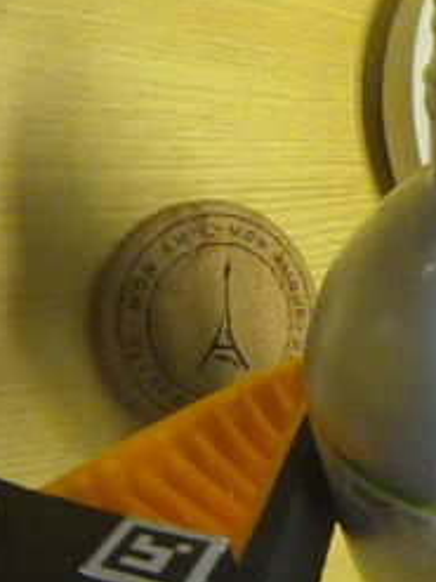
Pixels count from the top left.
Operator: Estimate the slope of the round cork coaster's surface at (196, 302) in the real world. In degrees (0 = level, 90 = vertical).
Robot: 2°
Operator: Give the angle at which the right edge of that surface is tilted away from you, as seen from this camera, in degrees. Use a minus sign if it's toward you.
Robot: 31
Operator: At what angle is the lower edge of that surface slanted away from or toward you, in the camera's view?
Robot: Away by 4°
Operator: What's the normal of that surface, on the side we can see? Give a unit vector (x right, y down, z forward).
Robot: (0.54, 0.05, -0.84)
